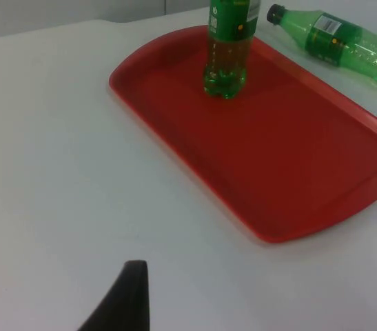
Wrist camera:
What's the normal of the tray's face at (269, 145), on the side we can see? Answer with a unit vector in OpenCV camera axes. x=0.06, y=-0.67, z=-0.74
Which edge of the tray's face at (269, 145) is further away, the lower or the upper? the upper edge
